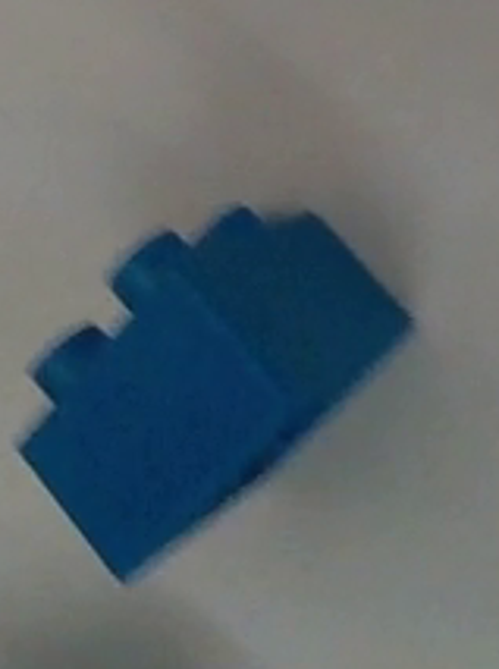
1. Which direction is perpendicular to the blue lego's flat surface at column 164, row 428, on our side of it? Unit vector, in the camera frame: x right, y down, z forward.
x=-0.47, y=0.25, z=-0.85
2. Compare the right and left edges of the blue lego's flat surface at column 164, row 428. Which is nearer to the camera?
right
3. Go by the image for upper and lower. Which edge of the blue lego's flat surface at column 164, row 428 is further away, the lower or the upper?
lower
